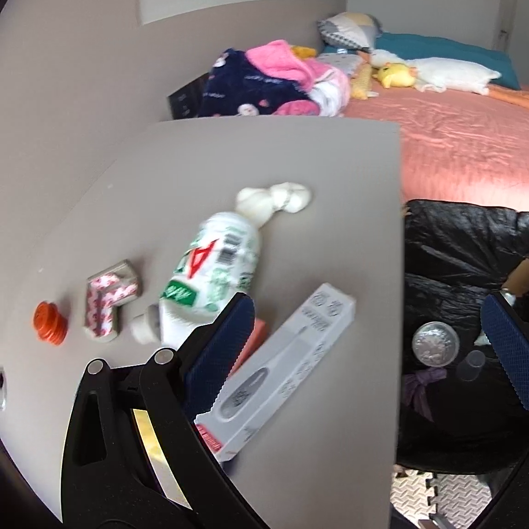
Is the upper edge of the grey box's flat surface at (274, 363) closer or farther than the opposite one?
farther
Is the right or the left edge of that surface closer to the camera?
right
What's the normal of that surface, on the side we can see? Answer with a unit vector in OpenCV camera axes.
[-0.15, -0.60, -0.79]
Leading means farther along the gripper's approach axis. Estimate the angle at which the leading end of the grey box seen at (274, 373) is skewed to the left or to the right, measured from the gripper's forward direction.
right by 34°
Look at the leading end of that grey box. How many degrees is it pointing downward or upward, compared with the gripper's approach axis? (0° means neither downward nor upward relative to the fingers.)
up by 25°
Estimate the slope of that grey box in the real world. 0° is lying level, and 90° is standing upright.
2°
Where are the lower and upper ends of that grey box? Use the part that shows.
(204, 450) and (344, 291)
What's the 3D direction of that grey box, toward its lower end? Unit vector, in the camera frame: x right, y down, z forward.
[-0.70, 0.63, -0.34]
